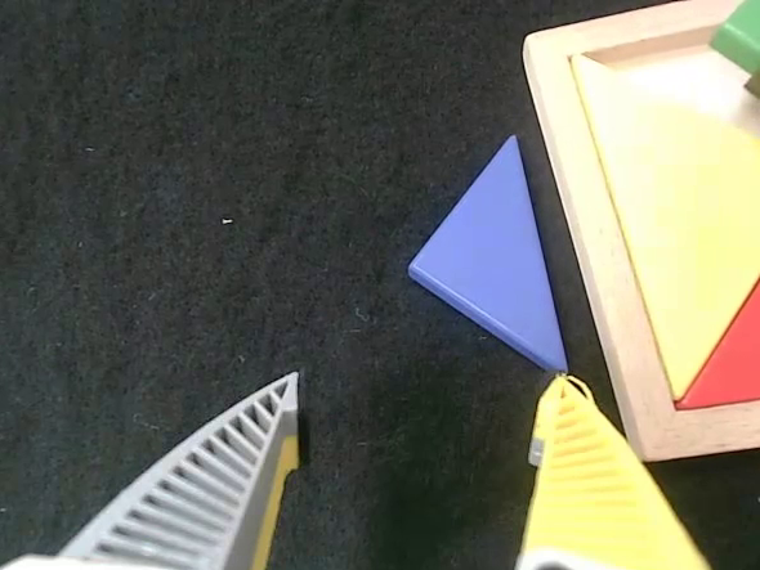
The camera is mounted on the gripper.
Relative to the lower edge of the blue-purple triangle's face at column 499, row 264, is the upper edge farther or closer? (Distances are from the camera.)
Farther
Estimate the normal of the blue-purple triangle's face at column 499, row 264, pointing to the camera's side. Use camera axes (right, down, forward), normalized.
x=-0.07, y=-0.32, z=-0.94
